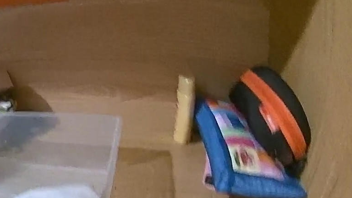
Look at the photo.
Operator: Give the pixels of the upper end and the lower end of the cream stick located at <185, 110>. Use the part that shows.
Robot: <186, 75> and <181, 144>
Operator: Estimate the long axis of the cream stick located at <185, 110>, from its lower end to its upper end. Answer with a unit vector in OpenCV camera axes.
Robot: x=0.07, y=-0.93, z=-0.36
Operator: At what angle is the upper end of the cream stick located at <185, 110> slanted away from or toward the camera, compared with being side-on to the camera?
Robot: 23° toward the camera
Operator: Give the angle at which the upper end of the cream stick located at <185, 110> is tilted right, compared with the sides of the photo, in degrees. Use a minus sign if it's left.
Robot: 4
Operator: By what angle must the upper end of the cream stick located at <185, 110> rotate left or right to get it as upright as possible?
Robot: turn it 2° right
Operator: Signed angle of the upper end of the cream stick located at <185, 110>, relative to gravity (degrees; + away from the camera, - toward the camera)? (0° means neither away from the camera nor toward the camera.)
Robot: -1
